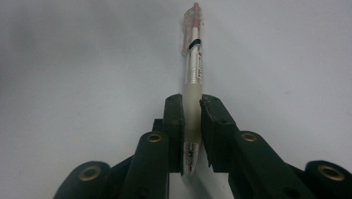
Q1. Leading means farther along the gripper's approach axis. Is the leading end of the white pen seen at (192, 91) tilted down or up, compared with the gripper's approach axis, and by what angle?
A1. 45° up.

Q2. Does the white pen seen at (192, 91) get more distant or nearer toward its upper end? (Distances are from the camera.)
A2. More distant.

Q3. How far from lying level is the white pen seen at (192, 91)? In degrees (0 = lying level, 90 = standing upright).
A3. 2°.

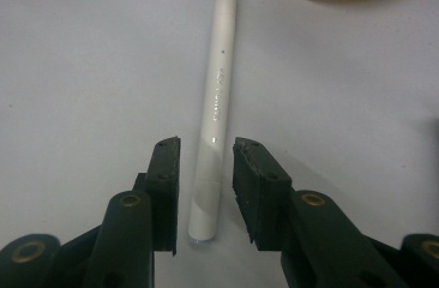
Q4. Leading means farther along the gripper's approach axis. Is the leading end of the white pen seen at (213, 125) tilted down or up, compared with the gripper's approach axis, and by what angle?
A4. 61° up.

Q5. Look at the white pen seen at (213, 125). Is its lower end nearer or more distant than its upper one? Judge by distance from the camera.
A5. Nearer.

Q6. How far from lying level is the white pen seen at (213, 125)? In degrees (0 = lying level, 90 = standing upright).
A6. 1°.

